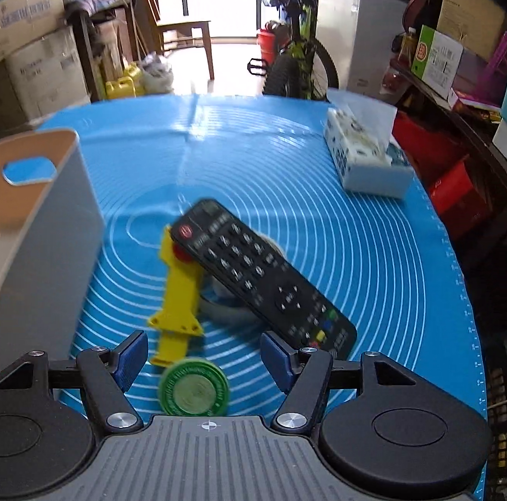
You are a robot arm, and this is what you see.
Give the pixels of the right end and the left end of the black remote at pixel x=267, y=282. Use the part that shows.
x=349, y=355 and x=183, y=211
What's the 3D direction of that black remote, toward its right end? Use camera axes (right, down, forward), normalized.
(0.76, 0.65, 0.07)
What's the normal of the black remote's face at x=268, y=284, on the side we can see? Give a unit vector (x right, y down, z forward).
(0.36, -0.33, -0.87)
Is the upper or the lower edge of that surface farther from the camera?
Upper
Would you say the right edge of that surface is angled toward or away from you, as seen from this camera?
Away
